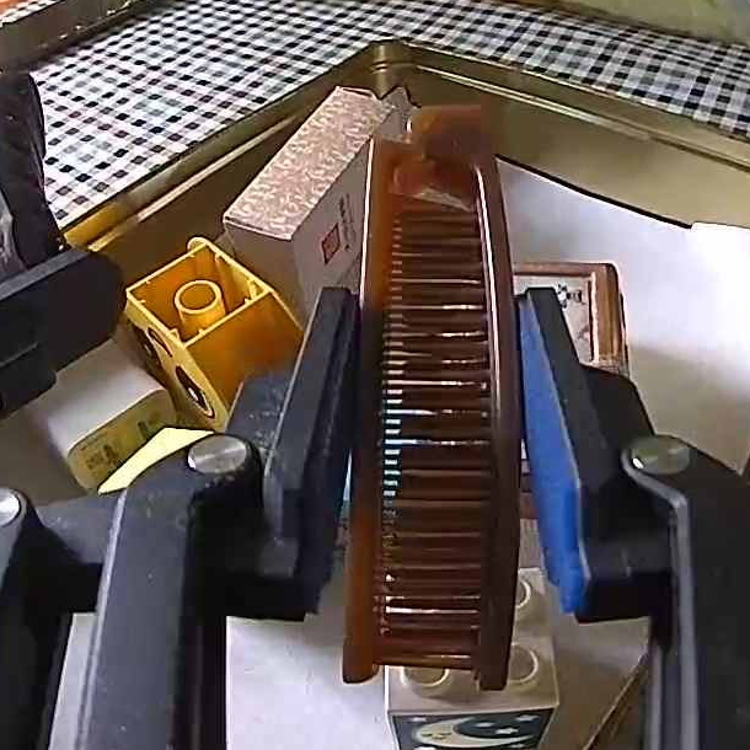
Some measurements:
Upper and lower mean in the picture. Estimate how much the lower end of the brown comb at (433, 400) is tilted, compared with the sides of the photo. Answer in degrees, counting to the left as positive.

0

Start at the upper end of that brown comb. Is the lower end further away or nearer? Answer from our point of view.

nearer

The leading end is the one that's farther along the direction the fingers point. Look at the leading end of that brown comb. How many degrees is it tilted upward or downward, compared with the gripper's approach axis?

40° upward

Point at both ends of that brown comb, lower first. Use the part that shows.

(433, 688) and (434, 107)

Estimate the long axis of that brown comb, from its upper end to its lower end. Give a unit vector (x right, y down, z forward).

[-0.03, 0.96, -0.27]

